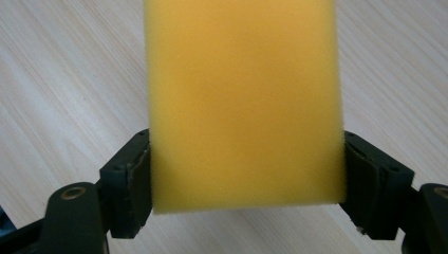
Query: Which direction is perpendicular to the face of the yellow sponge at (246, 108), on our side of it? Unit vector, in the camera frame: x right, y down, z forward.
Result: x=-0.01, y=-0.01, z=-1.00
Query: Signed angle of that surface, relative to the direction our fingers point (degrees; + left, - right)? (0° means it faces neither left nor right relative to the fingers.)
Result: 1
